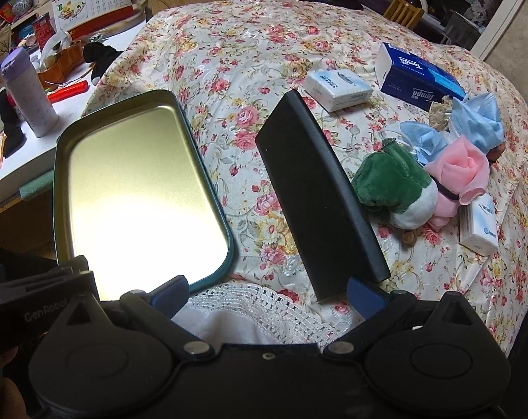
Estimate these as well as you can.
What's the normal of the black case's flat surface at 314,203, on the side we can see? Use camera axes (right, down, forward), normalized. (-0.83, 0.13, -0.54)
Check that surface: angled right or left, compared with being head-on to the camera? Left.
